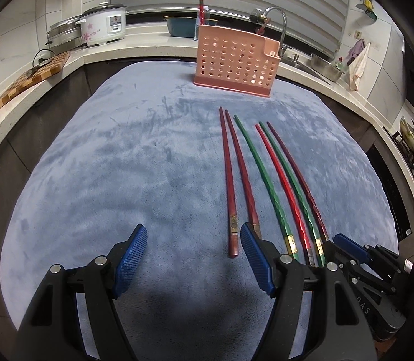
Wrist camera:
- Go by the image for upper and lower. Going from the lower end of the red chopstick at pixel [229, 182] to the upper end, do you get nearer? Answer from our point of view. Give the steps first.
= Ends: upper [220, 106]; lower [234, 257]
Axis, lower to upper (right, down, forward): [0.00, -0.80, 0.60]
Result: No
